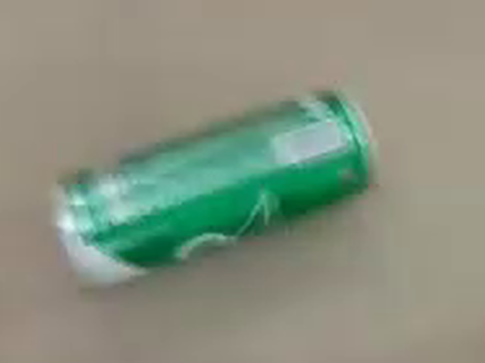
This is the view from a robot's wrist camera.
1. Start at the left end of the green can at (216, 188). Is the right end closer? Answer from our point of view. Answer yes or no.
No
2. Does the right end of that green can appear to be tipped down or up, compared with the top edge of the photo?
Up
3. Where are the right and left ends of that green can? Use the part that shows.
(369, 132) and (65, 247)
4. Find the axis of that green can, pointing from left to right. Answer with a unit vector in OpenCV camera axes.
[0.92, -0.34, 0.21]
